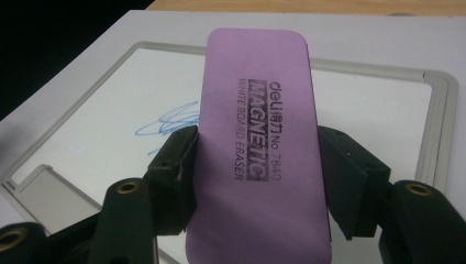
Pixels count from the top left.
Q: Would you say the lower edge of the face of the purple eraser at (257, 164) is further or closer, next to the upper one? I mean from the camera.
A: closer
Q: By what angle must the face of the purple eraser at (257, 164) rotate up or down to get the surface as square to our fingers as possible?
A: turn it 38° down
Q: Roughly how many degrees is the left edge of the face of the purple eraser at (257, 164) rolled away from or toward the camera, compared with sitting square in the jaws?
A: 3° away
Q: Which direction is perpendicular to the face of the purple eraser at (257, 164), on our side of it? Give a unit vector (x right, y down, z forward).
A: [-0.05, -0.35, -0.94]
